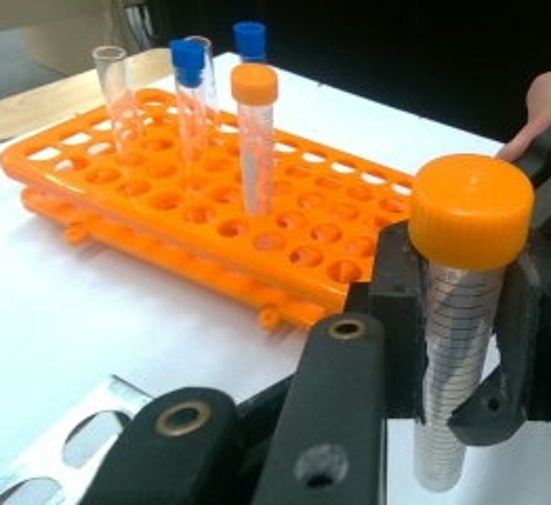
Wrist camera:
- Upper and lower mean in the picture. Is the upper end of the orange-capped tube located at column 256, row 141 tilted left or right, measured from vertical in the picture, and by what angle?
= left by 2 degrees
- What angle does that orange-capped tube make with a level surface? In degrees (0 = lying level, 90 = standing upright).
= 84 degrees
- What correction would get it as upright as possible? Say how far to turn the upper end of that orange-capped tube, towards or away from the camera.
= turn it away from the camera by 6 degrees
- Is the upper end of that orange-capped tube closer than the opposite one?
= yes
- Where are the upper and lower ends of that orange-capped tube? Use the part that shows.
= column 253, row 63 and column 259, row 213
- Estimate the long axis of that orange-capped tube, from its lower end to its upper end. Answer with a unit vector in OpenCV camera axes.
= x=-0.01, y=-0.65, z=-0.76
